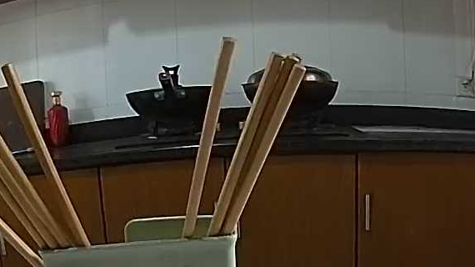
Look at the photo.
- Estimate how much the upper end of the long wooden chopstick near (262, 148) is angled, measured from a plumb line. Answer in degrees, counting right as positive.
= 24
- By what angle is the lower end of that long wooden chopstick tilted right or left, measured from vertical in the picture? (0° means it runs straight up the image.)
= 24° left
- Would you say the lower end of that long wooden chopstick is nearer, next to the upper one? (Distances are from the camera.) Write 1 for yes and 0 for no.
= 0
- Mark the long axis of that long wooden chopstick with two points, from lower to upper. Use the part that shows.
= (225, 236) and (300, 62)
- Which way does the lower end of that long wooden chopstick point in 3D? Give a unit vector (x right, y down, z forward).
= [-0.34, 0.87, 0.35]
